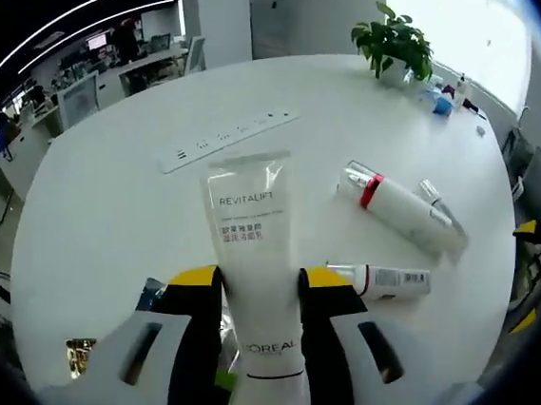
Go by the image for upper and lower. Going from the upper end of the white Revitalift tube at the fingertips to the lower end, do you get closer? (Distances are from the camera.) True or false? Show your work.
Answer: Ends: lower (278, 377); upper (243, 156)
Axis, upper to lower (right, down, forward): [0.13, 0.98, 0.13]
Result: False
